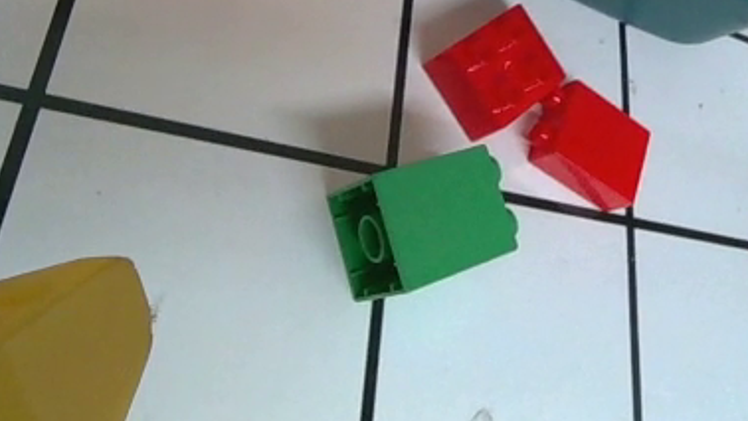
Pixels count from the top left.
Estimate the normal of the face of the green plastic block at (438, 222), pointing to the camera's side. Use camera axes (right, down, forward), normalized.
x=0.41, y=-0.18, z=-0.89
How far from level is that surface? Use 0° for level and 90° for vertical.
2°
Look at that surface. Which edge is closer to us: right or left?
left
